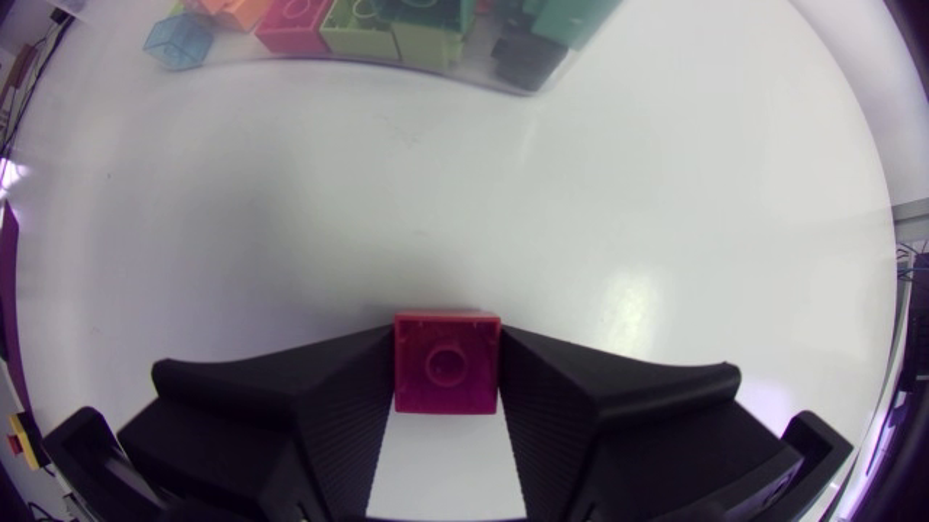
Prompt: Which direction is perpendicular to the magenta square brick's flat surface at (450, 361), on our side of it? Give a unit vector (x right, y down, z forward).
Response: [0.03, 0.04, -1.00]

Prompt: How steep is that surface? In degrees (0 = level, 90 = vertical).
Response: 5 degrees

